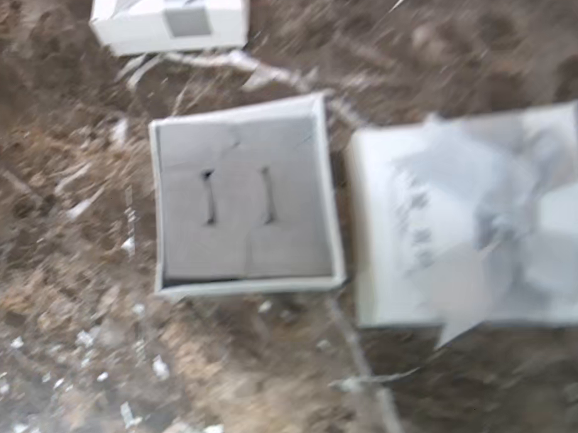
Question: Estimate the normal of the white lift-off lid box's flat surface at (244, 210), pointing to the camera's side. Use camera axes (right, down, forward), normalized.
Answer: (0.30, -0.38, -0.88)

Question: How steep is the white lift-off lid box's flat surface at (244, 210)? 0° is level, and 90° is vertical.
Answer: 17°

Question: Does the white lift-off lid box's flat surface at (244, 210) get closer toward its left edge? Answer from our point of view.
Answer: yes

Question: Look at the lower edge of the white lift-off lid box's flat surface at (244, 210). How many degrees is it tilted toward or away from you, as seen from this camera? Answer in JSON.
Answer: {"direction": "toward", "degrees": 24}

